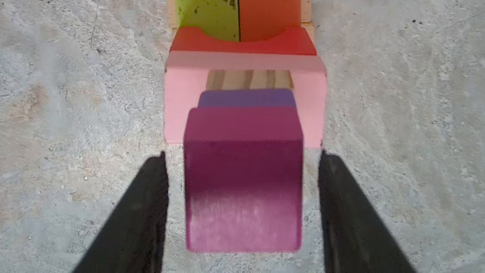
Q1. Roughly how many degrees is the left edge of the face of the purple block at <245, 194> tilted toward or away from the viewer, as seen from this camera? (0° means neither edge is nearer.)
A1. 1° away from the viewer

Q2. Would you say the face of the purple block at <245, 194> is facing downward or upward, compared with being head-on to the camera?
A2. Downward

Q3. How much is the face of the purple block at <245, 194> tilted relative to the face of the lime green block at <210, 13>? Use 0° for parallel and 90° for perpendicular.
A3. 3°

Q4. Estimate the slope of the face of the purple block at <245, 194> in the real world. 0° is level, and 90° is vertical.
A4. 2°

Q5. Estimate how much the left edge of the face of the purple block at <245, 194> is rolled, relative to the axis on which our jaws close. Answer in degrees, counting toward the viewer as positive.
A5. -2

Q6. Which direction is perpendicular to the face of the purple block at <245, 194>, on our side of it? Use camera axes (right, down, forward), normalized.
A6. (-0.02, 0.53, -0.85)

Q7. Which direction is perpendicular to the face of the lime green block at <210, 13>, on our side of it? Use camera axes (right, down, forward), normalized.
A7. (-0.01, 0.49, -0.87)

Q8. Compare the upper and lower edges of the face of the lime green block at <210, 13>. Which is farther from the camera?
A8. The lower edge

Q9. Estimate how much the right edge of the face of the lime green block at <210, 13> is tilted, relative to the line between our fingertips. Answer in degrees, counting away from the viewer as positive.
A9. -1

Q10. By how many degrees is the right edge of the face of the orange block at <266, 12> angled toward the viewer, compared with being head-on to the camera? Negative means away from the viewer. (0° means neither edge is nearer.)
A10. -3

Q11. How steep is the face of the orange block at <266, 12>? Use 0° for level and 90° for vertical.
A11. 4°

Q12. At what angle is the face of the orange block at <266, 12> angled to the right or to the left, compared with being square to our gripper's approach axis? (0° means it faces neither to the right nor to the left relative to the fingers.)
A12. 1° to the left

